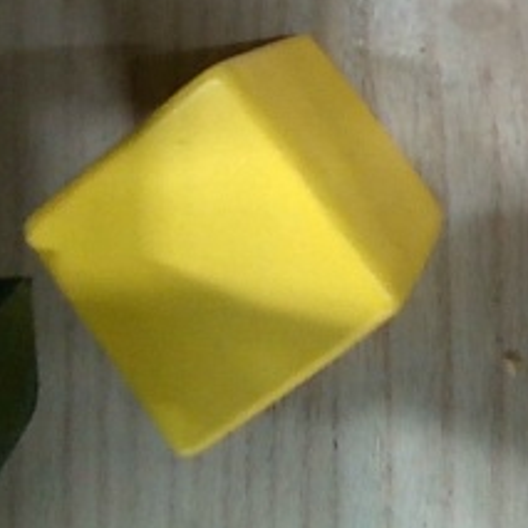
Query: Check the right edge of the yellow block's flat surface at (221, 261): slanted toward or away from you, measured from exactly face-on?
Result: Toward
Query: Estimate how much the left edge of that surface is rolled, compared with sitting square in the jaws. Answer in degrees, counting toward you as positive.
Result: -14
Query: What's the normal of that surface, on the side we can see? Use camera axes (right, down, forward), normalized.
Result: (-0.34, 0.36, -0.87)
